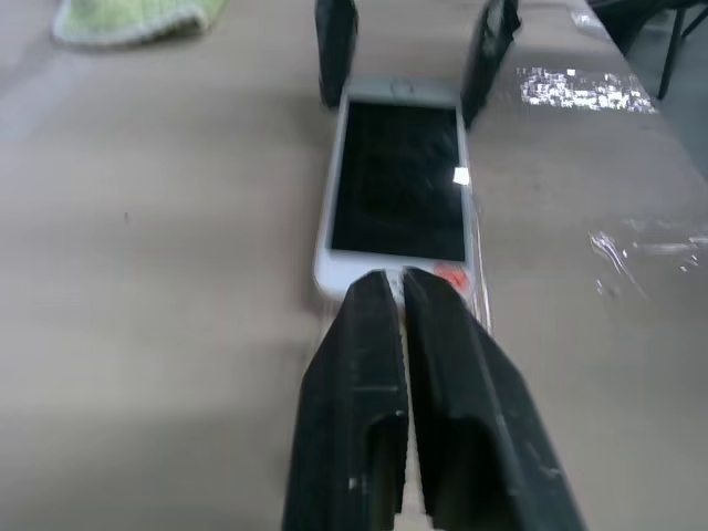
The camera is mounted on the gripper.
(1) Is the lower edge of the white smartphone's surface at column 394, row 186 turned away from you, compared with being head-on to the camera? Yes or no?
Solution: No
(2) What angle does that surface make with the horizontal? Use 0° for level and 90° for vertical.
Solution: 6°
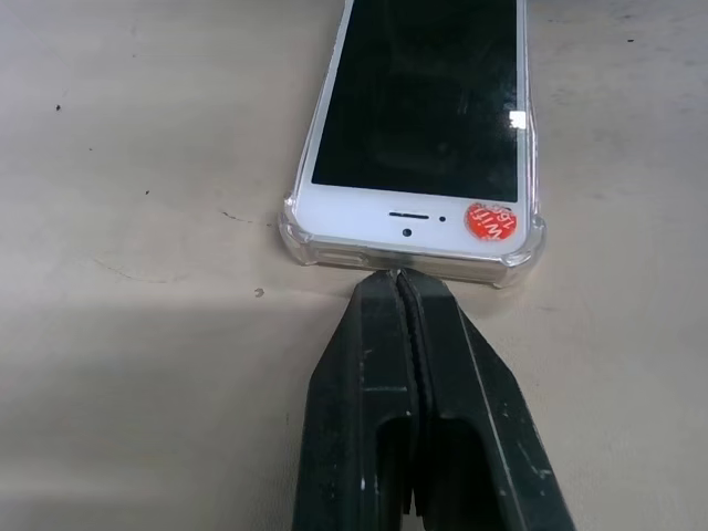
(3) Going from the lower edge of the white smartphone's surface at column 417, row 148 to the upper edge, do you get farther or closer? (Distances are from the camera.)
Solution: Farther
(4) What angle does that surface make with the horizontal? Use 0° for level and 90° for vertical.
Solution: 4°
